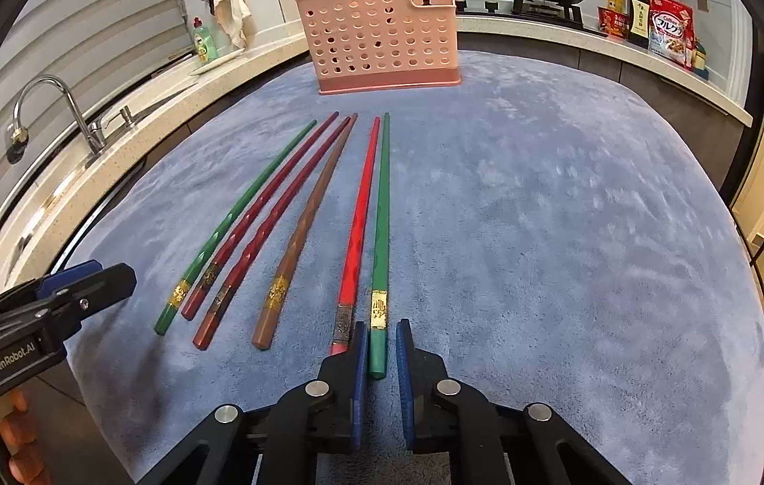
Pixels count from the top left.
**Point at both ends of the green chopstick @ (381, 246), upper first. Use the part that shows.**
(387, 113) and (376, 379)

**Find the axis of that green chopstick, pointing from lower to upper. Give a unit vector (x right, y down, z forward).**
[0.03, -0.74, 0.68]

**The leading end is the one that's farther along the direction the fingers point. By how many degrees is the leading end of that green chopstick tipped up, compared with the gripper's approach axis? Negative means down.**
36

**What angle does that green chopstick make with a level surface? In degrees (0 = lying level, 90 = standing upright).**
1 degree

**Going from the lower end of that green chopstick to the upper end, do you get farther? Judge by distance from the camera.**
yes

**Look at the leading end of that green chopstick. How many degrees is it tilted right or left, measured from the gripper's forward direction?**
2 degrees right

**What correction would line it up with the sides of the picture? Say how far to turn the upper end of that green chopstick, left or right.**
turn it 2 degrees left

